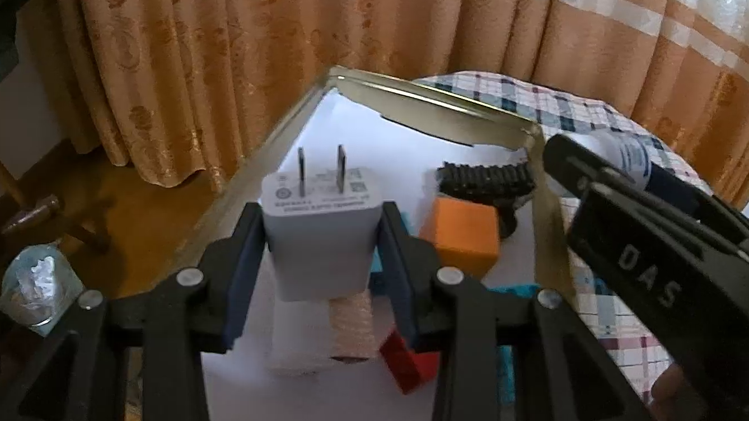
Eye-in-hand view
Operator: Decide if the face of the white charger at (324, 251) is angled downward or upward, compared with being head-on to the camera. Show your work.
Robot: Normal (right, down, forward): [0.22, 0.67, -0.71]
Result: down
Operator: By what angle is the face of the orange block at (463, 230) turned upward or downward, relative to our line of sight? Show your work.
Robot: Normal (right, down, forward): [0.16, -0.59, -0.79]
Result: 36° up
